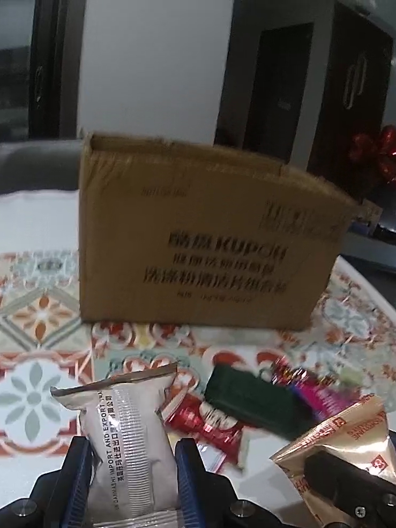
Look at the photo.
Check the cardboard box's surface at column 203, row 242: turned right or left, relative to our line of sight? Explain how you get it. Normal (right, down, forward): [0.22, 0.50, -0.84]
Result: right
